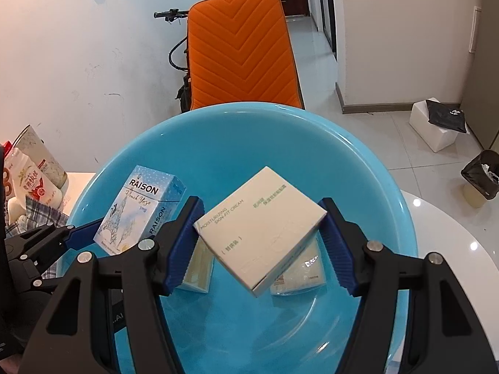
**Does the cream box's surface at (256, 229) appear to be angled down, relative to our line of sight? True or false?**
false

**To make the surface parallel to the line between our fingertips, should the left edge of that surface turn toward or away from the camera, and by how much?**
turn it 4° toward the camera

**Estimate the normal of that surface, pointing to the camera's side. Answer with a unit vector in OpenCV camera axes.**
[-0.10, -0.53, -0.84]

